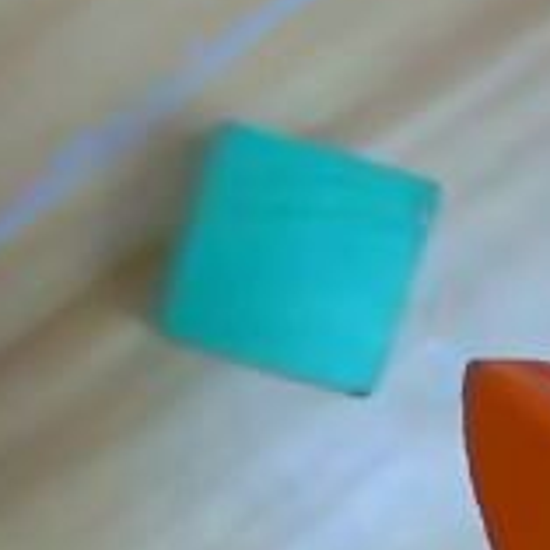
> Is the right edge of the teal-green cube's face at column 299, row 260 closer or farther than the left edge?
Farther
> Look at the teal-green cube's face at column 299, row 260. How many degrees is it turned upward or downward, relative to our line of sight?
Downward by 2 deg
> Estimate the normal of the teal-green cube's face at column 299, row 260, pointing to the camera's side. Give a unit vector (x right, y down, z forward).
x=0.13, y=0.04, z=-0.99
